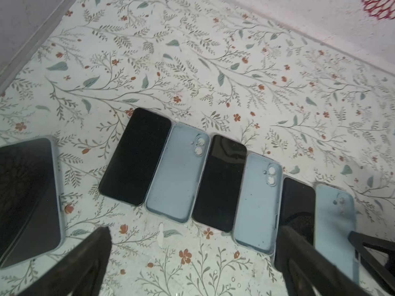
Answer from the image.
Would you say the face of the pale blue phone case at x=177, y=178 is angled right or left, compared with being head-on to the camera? right
